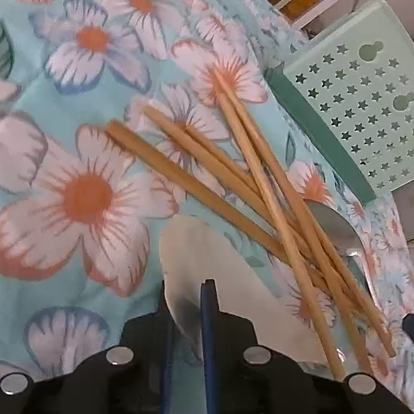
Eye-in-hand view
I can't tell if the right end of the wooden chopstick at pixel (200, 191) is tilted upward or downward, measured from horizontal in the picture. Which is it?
down
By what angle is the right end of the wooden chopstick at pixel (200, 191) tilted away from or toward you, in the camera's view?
away by 26°
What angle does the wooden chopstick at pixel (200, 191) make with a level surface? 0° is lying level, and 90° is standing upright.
1°
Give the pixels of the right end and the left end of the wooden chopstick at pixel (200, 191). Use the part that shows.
(293, 260) and (106, 124)
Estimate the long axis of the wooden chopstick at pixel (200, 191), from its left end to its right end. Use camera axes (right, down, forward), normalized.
x=0.74, y=0.52, z=0.43
